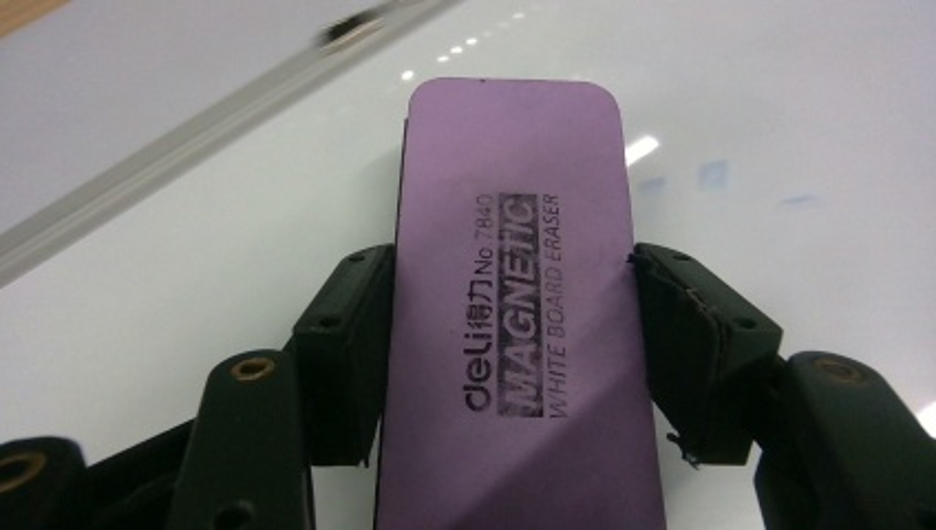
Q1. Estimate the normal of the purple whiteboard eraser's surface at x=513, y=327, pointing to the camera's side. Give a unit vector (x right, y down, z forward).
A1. x=0.01, y=-0.36, z=-0.93

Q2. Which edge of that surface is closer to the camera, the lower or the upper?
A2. Lower

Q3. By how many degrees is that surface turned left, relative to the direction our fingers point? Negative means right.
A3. -1

